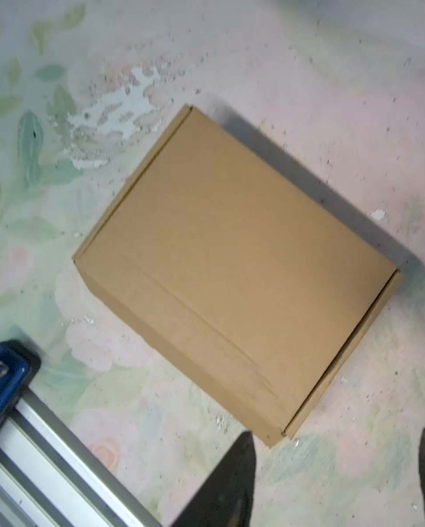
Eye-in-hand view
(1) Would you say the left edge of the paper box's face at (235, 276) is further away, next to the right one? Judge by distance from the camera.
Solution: Yes.
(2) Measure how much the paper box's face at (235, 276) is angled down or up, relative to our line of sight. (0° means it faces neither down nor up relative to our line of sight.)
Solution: Up by 3°.
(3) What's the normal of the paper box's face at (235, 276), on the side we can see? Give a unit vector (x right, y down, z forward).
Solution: x=-0.36, y=-0.09, z=-0.93
